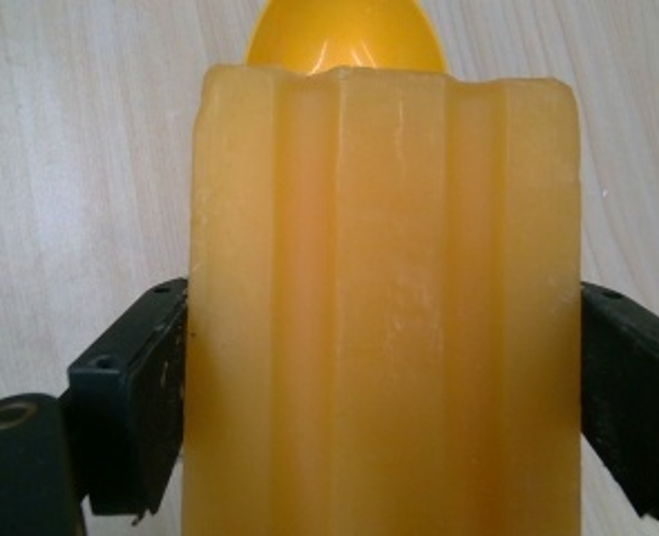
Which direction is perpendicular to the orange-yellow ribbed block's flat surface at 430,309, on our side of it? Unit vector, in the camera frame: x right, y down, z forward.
[0.09, -0.05, -0.99]

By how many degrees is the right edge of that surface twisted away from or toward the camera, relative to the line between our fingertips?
Away from the camera by 5°.

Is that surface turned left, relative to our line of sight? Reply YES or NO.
NO

